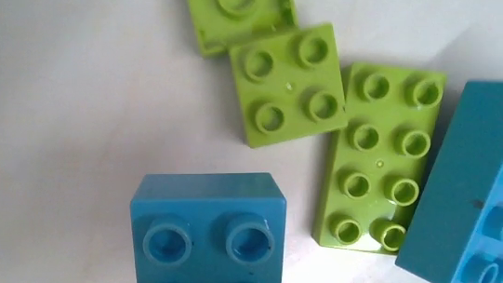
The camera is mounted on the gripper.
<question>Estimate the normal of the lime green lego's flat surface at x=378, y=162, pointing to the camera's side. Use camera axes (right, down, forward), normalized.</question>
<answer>[0.07, 0.02, -1.00]</answer>
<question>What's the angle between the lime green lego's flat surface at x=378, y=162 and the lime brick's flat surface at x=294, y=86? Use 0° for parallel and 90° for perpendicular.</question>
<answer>3°</answer>
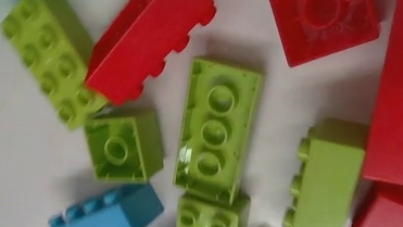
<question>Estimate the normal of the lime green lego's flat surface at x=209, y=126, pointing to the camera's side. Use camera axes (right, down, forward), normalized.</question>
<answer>[-0.36, 0.24, -0.90]</answer>
